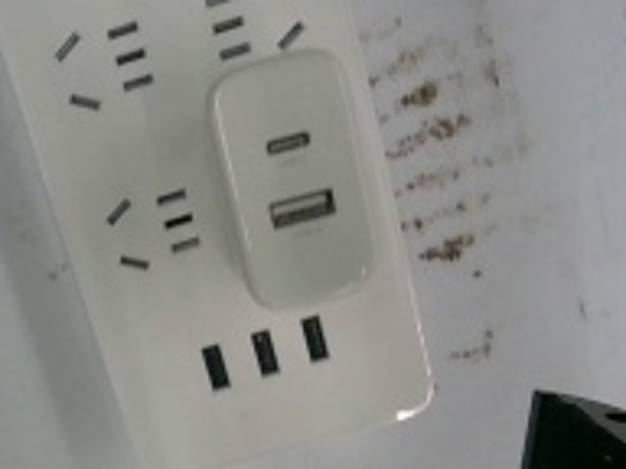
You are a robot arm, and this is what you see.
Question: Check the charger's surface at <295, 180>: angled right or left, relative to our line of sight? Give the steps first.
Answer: Normal (right, down, forward): x=0.19, y=0.04, z=-0.98
Result: Right

